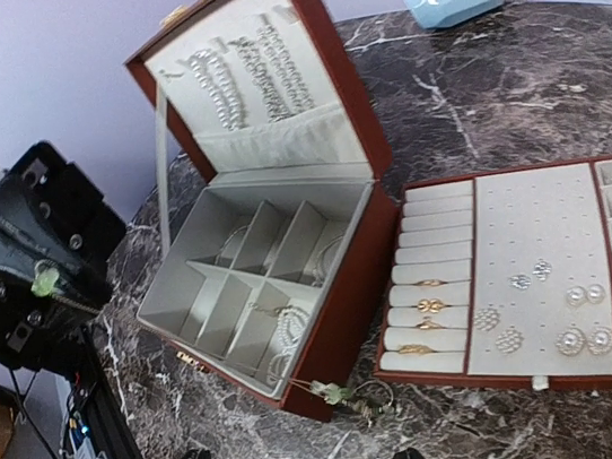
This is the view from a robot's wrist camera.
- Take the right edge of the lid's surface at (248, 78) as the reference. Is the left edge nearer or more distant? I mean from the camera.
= more distant
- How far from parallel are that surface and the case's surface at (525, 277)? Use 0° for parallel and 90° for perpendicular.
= 75°
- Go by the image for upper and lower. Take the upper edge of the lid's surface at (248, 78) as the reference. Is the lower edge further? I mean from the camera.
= yes
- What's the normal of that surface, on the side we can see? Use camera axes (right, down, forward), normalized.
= [-0.53, 0.68, -0.51]
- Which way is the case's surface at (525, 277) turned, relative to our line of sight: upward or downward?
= up
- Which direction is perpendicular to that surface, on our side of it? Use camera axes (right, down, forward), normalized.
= [-0.56, -0.53, -0.63]
